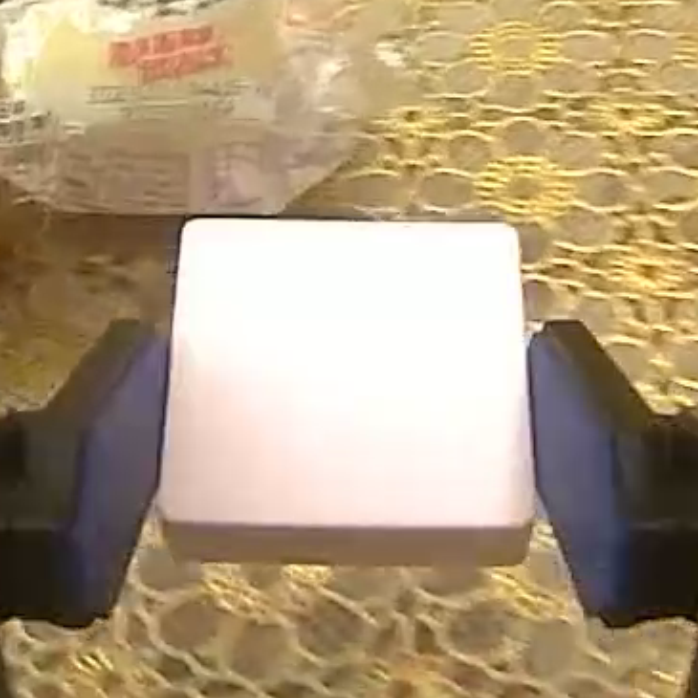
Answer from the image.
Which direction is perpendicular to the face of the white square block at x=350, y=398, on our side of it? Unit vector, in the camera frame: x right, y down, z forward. x=-0.07, y=-0.43, z=-0.90
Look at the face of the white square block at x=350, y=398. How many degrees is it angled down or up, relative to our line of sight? 24 degrees up
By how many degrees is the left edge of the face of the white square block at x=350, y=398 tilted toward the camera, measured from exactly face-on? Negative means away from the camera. -4
